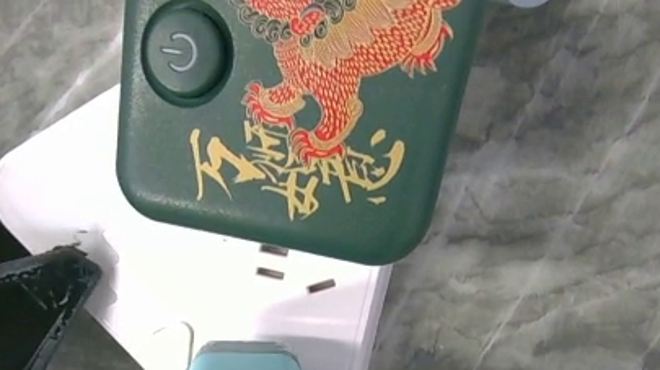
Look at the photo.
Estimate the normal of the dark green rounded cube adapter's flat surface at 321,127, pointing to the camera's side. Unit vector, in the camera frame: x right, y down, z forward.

(-0.11, 0.08, -0.99)

